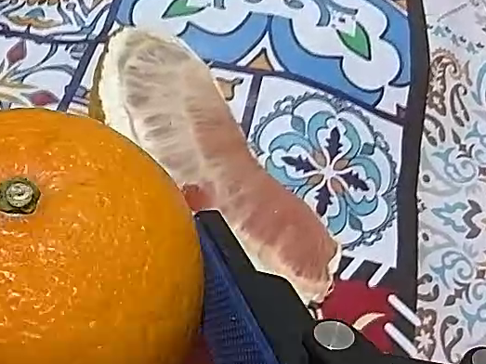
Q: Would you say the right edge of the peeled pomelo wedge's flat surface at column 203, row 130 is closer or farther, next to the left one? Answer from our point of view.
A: Farther
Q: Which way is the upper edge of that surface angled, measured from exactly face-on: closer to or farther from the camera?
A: Farther
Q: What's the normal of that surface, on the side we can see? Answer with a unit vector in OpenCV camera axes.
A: x=0.50, y=-0.62, z=-0.61
